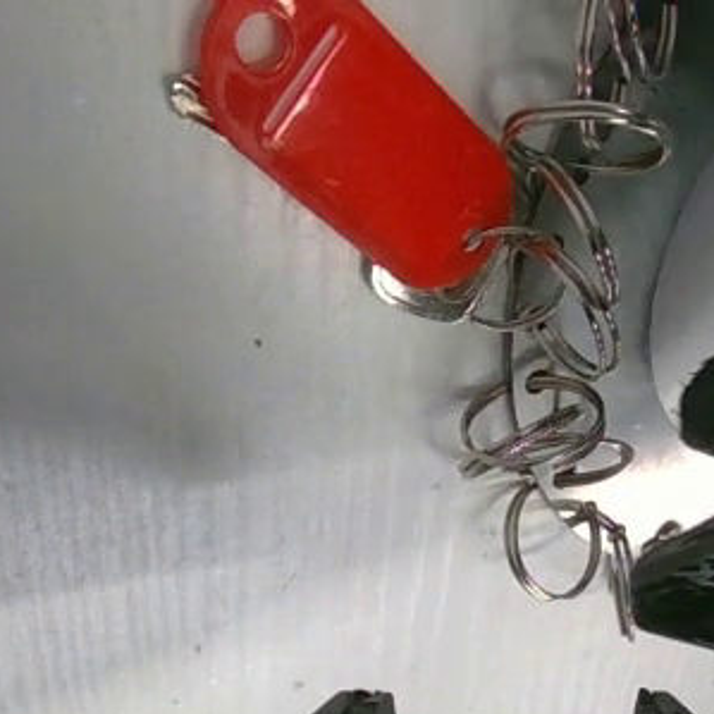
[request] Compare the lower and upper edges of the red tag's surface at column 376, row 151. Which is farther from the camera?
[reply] The lower edge.
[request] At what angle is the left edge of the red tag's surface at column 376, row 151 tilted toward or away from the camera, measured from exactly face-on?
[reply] 26 degrees toward the camera.
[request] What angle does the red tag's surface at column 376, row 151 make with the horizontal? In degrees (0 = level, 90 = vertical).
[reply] 3 degrees.
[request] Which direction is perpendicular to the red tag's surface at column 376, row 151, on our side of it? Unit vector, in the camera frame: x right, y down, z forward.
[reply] x=0.42, y=0.39, z=-0.82
